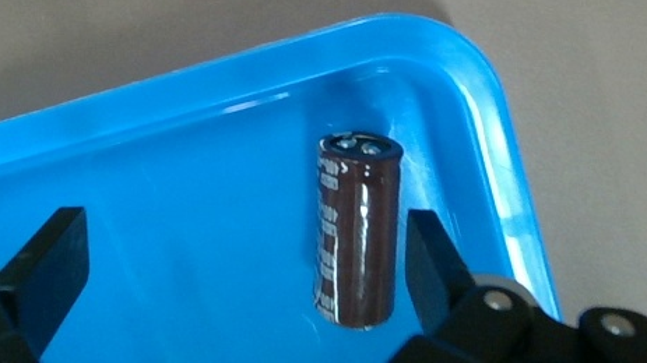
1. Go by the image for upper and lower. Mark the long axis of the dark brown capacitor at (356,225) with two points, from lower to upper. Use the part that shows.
(355,328) and (357,132)
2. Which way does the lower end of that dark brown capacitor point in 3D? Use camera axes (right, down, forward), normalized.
x=0.00, y=0.90, z=0.43
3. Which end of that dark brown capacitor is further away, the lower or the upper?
the lower end
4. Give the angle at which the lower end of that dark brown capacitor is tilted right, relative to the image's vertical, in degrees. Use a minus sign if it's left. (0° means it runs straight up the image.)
-1
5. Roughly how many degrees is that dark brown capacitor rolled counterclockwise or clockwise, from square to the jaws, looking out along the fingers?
0 degrees
